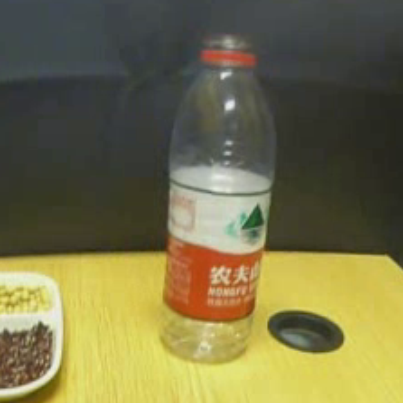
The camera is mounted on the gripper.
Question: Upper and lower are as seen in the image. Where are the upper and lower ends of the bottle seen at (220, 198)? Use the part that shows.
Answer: (223, 36) and (205, 362)

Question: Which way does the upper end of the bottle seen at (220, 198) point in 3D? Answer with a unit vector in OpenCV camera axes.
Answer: x=0.06, y=-0.99, z=-0.15

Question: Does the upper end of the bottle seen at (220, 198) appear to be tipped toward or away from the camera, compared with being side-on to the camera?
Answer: Toward

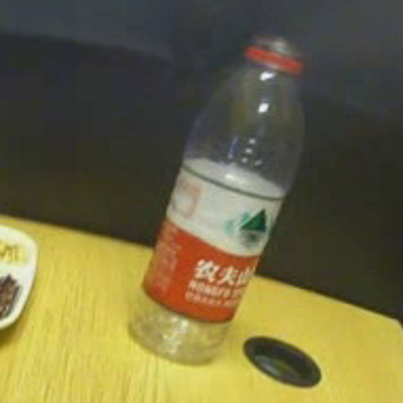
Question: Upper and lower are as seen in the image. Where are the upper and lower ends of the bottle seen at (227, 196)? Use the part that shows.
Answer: (280, 38) and (163, 356)

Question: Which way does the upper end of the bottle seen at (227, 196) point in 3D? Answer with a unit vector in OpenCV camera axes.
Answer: x=0.33, y=-0.94, z=-0.11

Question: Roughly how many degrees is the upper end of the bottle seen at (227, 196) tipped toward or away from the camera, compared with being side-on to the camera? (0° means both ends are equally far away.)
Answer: 6 deg toward

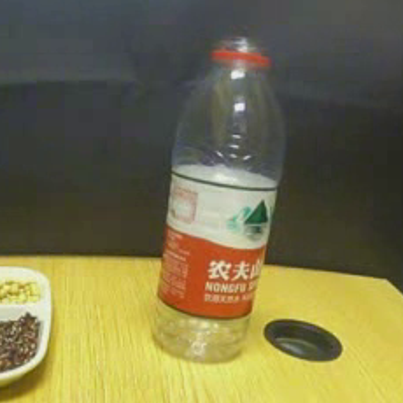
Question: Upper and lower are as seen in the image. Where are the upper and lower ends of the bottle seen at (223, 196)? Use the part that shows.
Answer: (242, 37) and (193, 360)

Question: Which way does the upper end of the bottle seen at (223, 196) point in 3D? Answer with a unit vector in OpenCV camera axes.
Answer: x=0.14, y=-0.99, z=-0.08

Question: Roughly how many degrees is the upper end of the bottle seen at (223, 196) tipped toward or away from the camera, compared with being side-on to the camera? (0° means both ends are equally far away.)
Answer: 4 deg toward

